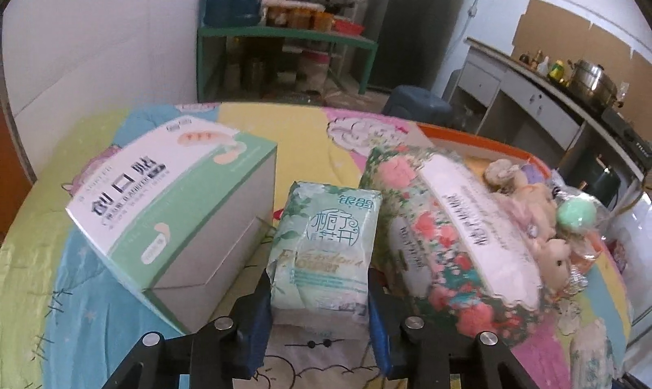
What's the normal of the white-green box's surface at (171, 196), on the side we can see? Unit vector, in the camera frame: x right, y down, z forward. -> [0.22, -0.71, -0.67]
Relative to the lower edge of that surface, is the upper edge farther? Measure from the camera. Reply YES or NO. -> YES
